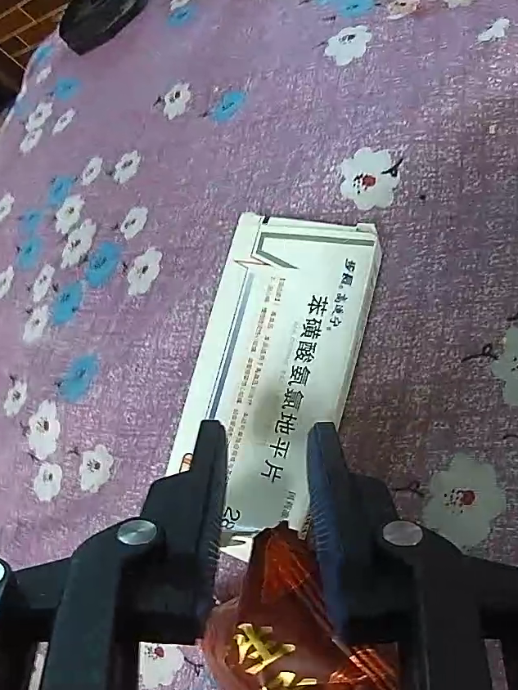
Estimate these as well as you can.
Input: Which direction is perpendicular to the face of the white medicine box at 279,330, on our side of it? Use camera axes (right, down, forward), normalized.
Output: (-0.38, -0.28, -0.88)
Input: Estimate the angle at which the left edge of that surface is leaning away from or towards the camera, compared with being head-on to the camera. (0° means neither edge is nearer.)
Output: 21 deg away
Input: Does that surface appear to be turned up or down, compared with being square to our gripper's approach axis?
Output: up
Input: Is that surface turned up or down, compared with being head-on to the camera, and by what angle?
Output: 19 deg up
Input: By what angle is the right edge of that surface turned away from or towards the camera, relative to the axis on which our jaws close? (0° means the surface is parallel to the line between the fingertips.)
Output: 22 deg towards
